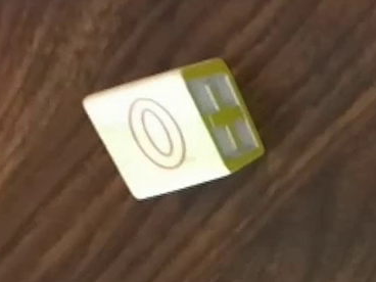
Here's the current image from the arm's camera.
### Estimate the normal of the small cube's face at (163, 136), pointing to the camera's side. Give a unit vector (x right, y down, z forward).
(-0.40, 0.21, -0.89)

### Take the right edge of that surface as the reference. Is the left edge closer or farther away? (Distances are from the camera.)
Farther away.

